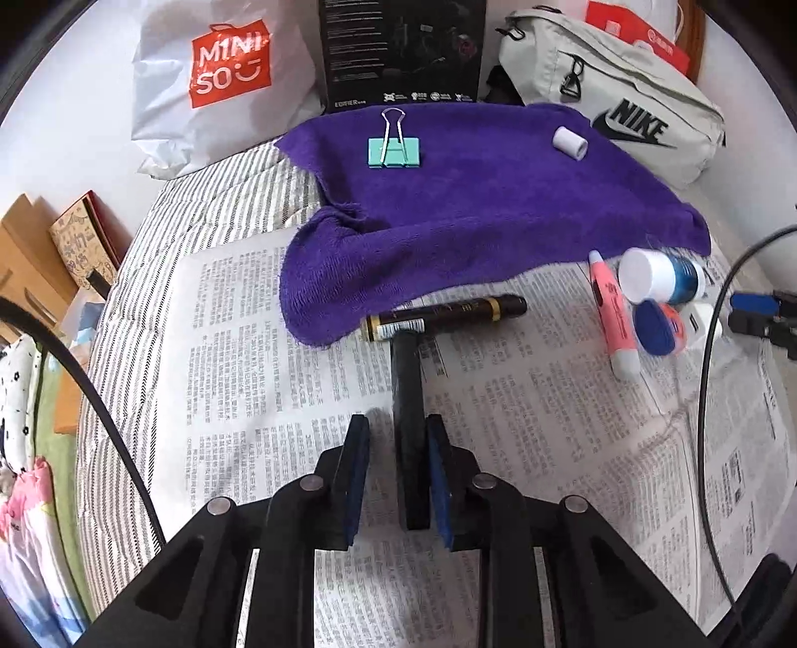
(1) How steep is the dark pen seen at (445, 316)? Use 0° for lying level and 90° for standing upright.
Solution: 3°
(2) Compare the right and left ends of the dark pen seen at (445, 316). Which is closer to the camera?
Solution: left
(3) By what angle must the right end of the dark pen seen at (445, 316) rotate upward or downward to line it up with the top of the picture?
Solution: turn it 8° down
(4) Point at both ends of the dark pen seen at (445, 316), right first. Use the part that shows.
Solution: (527, 305) and (362, 328)
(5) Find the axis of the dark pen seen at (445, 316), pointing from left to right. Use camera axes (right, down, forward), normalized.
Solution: (0.98, -0.15, 0.12)
